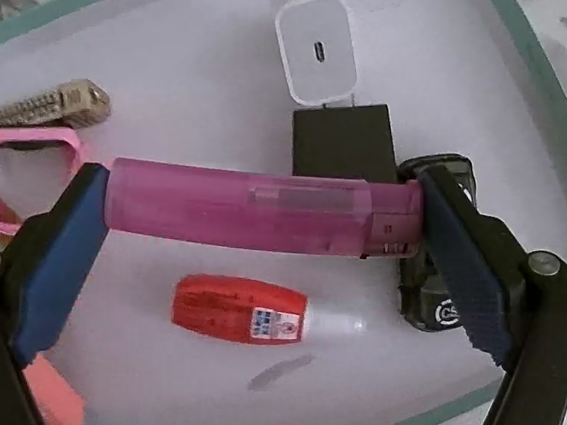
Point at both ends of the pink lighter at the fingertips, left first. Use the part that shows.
x=106, y=191 and x=422, y=221
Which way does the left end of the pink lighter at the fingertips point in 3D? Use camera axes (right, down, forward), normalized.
[-1.00, -0.09, -0.02]
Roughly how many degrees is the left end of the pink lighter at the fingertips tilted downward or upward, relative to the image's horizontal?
upward by 5 deg
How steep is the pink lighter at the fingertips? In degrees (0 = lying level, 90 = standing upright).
6 deg
